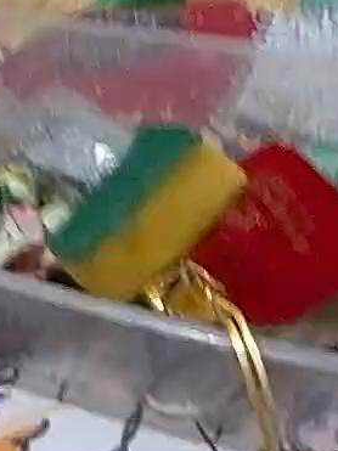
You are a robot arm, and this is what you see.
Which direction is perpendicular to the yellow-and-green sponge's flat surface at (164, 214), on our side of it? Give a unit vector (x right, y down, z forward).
x=0.31, y=0.13, z=-0.94
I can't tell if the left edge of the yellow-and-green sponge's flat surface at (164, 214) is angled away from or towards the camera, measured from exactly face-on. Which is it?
Towards
